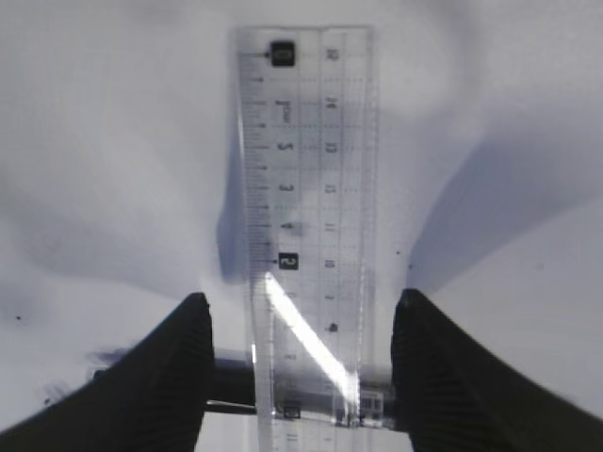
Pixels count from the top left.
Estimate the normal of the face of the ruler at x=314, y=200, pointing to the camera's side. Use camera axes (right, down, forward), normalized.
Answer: [-0.09, 0.52, -0.85]
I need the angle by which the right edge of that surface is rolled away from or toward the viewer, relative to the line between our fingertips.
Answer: 6° toward
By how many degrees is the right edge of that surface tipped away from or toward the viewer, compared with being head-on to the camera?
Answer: 4° toward
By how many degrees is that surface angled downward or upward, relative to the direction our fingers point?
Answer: 5° down
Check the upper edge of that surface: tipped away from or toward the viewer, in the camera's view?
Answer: toward
